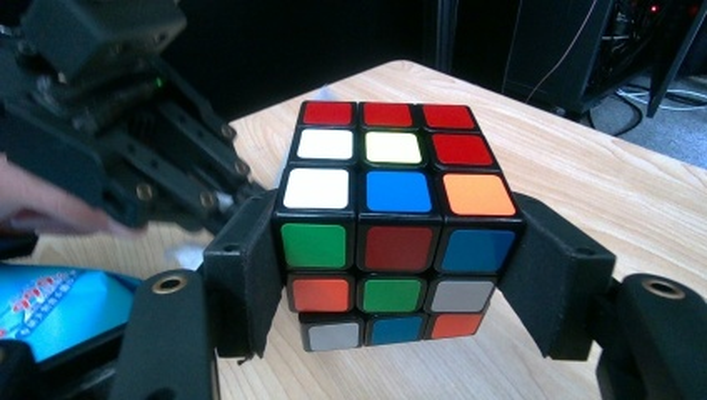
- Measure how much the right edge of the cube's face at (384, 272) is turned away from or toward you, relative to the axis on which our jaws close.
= 1 deg away.
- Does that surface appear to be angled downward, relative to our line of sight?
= Yes.
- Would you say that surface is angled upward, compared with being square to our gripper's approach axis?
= No.
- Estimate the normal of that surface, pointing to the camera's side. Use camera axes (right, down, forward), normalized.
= [0.01, 0.64, -0.77]
